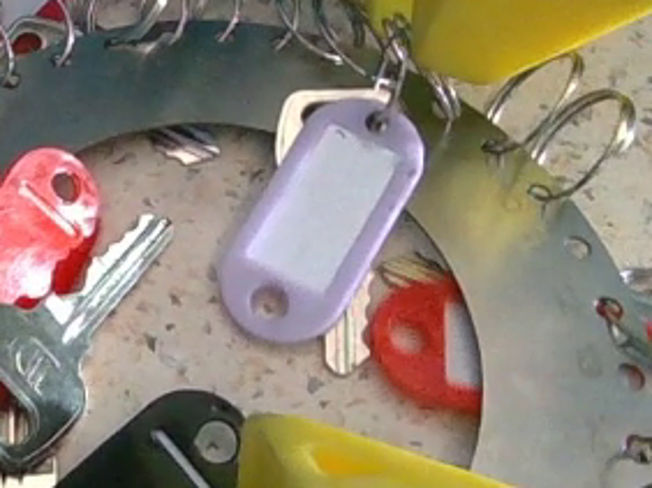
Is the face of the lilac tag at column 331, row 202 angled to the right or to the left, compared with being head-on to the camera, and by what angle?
right by 7 degrees
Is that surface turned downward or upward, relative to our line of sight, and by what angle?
up by 23 degrees
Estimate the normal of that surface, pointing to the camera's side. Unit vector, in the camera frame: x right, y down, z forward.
x=0.11, y=-0.35, z=-0.93
